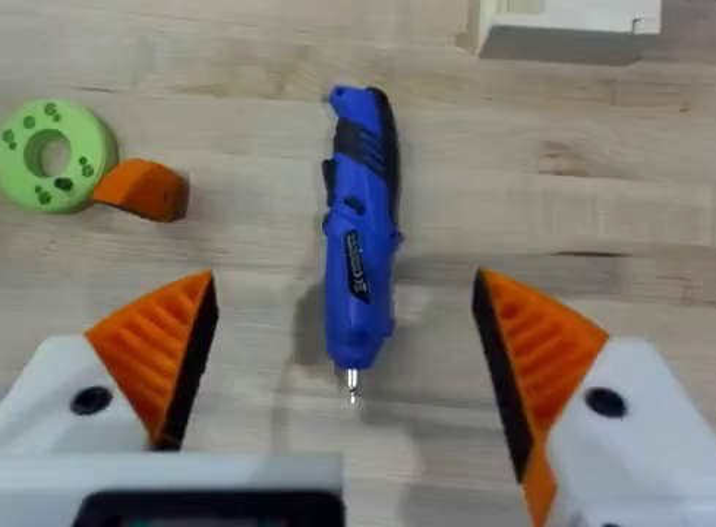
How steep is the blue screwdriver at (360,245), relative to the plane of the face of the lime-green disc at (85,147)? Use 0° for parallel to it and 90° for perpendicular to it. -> 3°
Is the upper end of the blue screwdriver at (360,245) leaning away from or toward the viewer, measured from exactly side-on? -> Away from the viewer
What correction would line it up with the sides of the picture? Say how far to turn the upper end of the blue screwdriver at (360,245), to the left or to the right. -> Turn it to the left by 3°
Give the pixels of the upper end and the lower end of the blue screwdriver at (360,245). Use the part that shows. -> (369,86) and (351,403)
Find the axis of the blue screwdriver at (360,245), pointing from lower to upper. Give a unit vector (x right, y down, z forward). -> [0.06, -0.99, 0.11]
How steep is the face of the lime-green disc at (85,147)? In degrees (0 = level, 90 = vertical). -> 0°
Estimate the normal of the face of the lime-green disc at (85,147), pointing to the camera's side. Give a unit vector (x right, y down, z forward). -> [0.00, -0.07, -1.00]
